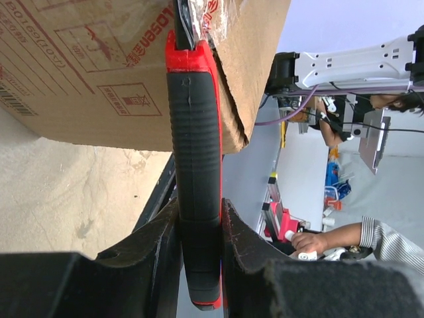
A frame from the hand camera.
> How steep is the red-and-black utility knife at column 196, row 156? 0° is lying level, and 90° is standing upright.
5°
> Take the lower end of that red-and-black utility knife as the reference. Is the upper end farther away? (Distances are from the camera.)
no
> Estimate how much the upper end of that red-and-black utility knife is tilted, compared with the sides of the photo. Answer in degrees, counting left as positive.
3
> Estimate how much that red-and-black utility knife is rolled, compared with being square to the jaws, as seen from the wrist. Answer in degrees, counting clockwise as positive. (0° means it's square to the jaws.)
-2
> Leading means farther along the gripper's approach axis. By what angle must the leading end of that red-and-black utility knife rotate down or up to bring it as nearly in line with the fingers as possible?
turn it 65° down
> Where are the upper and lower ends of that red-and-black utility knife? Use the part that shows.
column 187, row 0 and column 205, row 310
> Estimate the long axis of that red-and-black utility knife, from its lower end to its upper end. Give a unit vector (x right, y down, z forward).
x=-0.03, y=-0.92, z=-0.39
